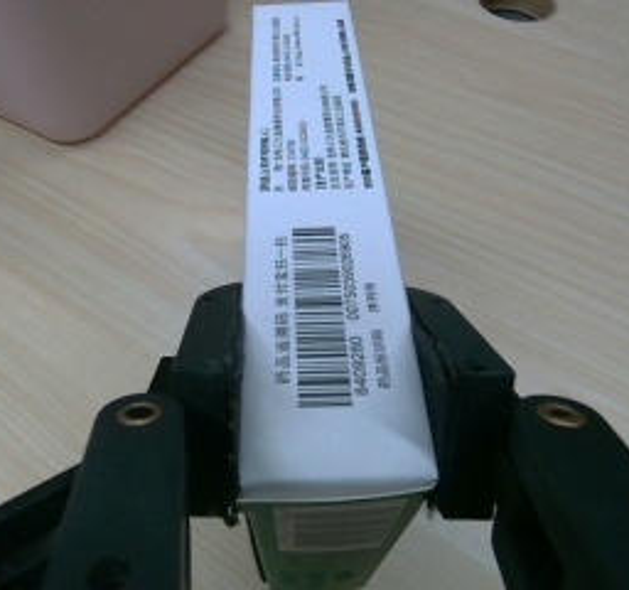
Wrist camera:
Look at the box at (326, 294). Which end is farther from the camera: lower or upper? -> The upper end.
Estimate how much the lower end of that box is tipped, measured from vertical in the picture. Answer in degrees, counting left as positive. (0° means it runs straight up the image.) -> -4
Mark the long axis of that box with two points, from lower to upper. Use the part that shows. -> (345, 588) and (306, 1)
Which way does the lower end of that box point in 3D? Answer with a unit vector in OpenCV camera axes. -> x=0.04, y=0.83, z=-0.55
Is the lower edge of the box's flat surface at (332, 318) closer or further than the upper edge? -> Closer.
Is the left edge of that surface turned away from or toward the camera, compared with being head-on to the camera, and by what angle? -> Toward the camera by 3 deg.
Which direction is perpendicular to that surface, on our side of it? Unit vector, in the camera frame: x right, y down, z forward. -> x=0.02, y=-0.56, z=-0.83
